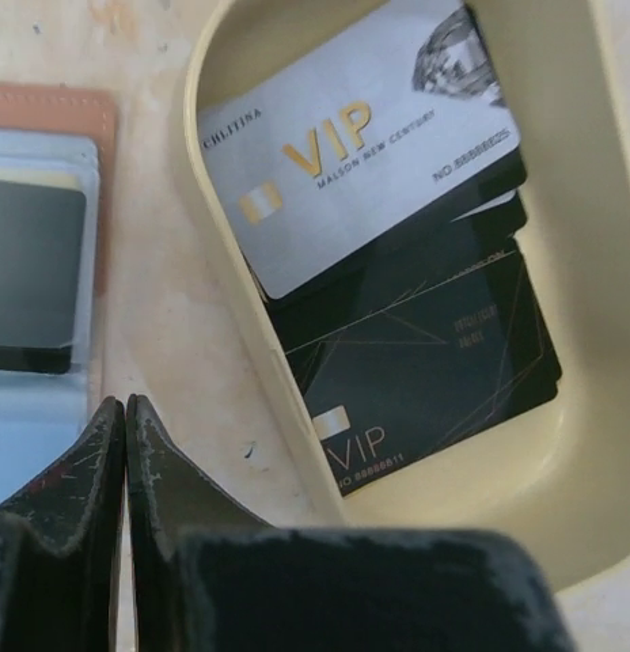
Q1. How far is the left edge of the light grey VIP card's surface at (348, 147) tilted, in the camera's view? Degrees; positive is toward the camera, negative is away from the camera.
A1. 23

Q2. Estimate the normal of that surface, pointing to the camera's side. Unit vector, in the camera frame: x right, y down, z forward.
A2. [0.35, 0.19, -0.92]

